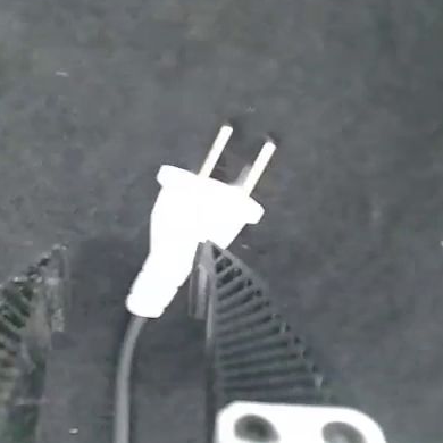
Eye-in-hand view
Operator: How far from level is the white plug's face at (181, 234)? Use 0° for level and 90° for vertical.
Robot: 1 degree
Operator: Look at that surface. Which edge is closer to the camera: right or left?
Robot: Left
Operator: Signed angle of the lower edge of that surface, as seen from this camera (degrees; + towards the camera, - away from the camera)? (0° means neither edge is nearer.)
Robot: -20
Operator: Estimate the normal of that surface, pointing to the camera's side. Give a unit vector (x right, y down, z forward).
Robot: [0.24, 0.31, -0.92]
